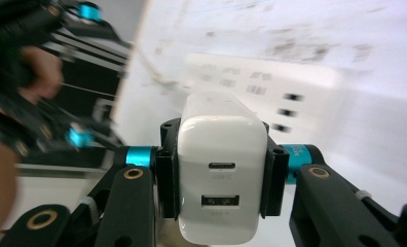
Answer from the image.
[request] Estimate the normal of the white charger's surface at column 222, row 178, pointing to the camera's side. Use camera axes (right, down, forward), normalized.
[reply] [0.02, 0.25, -0.97]
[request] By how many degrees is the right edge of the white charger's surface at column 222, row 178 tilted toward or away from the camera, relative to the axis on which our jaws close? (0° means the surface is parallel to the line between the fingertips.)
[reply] Toward the camera by 3°
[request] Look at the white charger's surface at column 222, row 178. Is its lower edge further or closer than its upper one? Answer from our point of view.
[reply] Further
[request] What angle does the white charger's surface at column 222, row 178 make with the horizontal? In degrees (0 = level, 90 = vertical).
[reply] 56°
